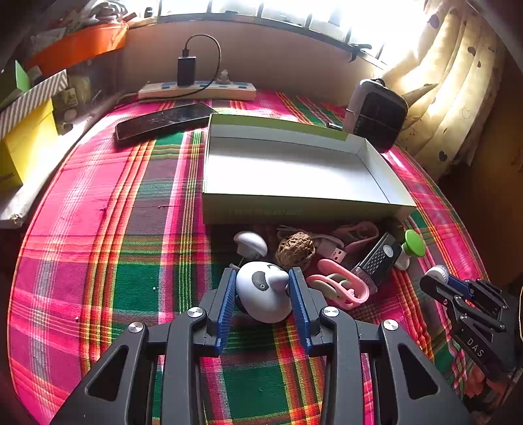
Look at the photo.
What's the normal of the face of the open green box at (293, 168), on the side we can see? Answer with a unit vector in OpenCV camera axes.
(0.20, -0.62, -0.76)
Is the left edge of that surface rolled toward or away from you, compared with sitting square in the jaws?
toward
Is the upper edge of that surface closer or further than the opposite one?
further
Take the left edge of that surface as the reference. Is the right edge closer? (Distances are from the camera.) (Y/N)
N
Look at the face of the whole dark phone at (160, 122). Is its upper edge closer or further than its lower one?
further
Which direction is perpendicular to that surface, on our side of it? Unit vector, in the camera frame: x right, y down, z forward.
(0.18, -0.65, -0.74)
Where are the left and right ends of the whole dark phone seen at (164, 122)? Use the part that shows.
(114, 138) and (216, 112)
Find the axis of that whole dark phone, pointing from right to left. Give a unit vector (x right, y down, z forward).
(-0.77, 0.35, -0.52)
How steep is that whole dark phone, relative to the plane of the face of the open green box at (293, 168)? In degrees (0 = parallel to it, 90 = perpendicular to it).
1 degree
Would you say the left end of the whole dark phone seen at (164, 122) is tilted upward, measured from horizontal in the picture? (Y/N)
N
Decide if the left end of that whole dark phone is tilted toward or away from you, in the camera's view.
toward
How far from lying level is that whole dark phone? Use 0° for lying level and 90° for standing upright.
1 degree
